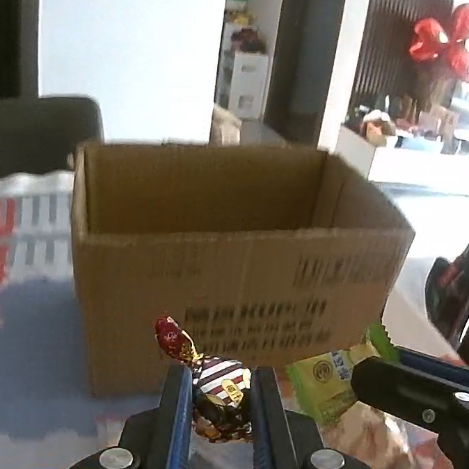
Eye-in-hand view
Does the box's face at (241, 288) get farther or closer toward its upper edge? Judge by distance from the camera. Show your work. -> Normal (right, down, forward): [0.25, 0.56, -0.79]
Result: Closer
